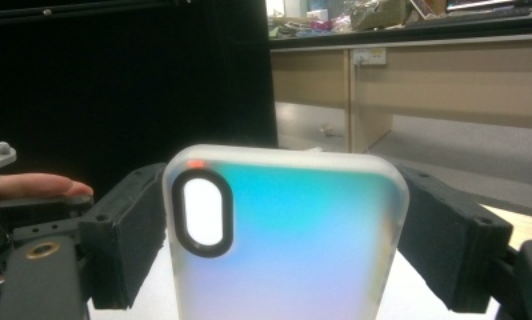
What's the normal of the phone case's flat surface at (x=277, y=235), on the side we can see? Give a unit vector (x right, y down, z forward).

(-0.01, 0.32, -0.95)

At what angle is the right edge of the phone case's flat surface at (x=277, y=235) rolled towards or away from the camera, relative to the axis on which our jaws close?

Towards by 4°.

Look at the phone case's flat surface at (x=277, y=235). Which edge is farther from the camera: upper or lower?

Lower.

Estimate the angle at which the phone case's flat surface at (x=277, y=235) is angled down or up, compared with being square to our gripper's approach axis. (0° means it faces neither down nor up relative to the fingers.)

Down by 1°.

